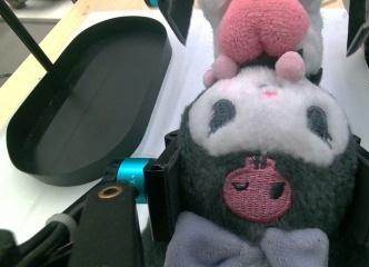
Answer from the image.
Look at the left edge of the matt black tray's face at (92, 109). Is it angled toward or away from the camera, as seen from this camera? away
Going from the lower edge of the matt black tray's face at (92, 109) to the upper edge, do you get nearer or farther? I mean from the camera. farther
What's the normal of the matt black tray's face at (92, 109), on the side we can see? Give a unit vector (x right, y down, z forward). x=-0.21, y=-0.56, z=-0.80
